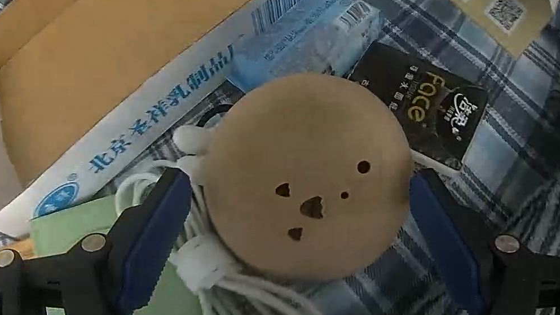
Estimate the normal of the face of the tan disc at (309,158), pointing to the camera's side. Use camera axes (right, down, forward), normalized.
(-0.08, 0.06, -0.99)

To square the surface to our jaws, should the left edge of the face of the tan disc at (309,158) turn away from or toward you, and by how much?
Turn it toward me by 2 degrees

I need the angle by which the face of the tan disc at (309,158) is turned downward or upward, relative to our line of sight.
Down by 4 degrees

